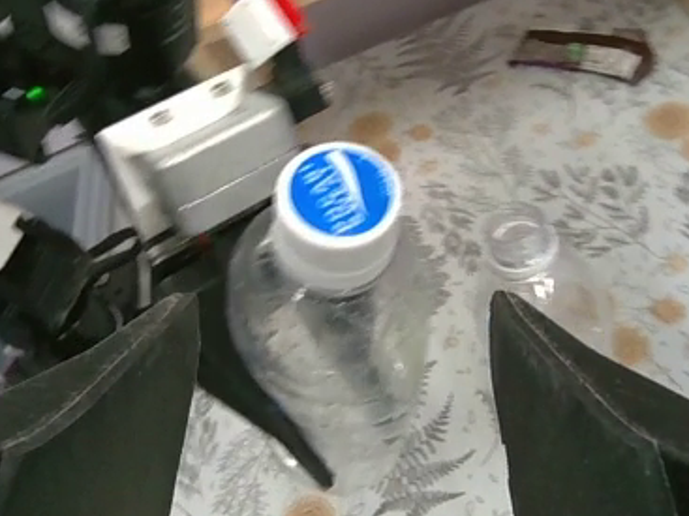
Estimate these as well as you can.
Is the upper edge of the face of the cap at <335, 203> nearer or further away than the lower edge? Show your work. Normal (right, down, forward): x=0.01, y=-0.33, z=-0.94
Result: Further away
